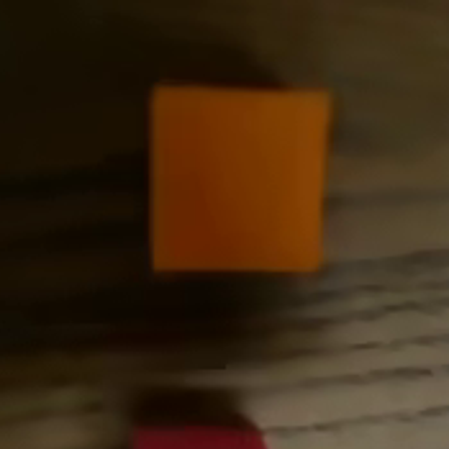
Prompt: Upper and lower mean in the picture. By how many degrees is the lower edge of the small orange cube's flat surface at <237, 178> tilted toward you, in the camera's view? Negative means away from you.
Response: -6

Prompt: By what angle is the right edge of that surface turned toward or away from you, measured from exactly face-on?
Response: away from me by 7°

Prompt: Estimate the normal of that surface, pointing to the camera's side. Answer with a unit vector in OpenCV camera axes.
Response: x=0.11, y=0.15, z=-0.98

